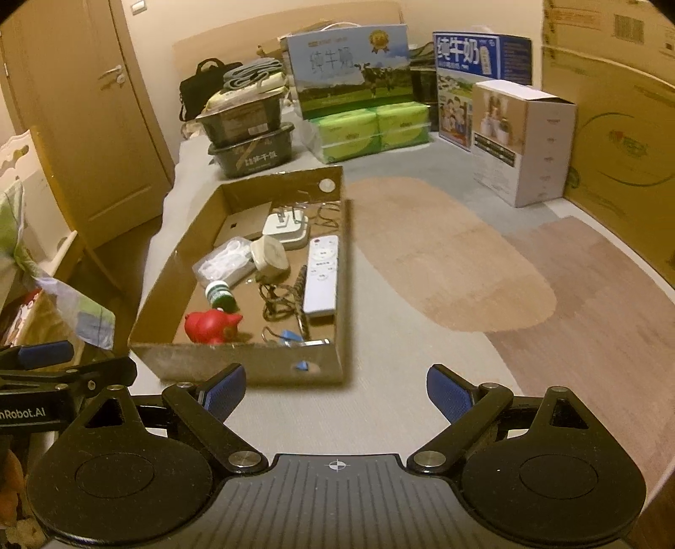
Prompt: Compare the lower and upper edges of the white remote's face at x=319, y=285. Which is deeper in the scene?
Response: The upper edge.

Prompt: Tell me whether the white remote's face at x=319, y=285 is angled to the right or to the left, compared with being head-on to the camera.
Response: To the left.

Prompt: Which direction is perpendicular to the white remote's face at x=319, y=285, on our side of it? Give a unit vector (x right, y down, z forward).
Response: [-0.22, -0.77, -0.59]

